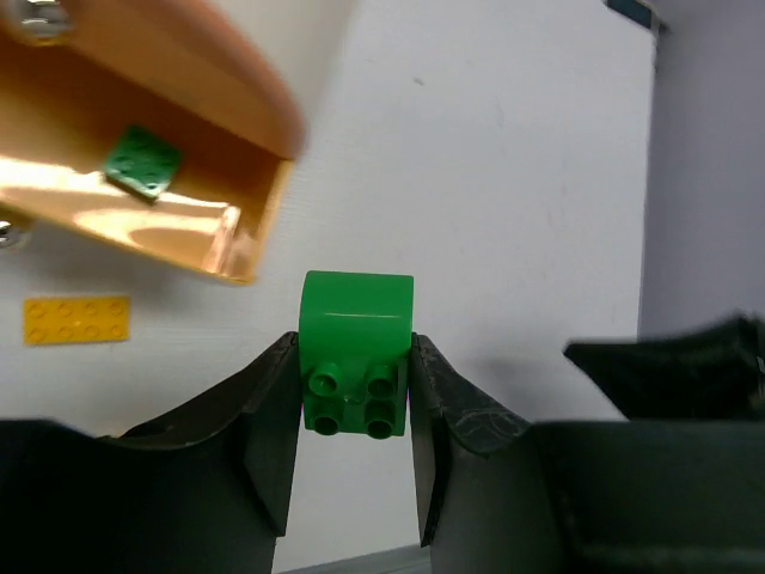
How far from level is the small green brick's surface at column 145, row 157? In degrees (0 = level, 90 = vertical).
2°

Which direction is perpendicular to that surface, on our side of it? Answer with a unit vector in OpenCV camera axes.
[0.48, -0.03, -0.88]

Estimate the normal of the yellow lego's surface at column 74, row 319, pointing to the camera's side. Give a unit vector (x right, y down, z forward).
[0.47, 0.02, -0.88]

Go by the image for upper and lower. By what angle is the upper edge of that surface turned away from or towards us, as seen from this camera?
5° towards

